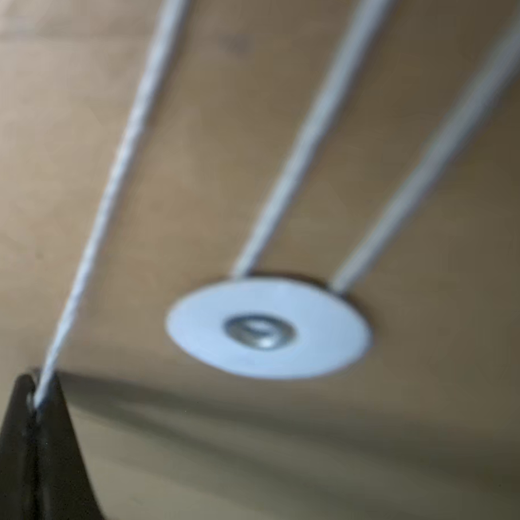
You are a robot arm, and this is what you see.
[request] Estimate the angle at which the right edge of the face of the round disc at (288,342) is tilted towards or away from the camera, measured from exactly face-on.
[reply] 6 degrees away
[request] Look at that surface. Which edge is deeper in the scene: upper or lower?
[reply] lower
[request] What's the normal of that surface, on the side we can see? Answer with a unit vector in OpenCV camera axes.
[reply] x=0.06, y=0.76, z=-0.64
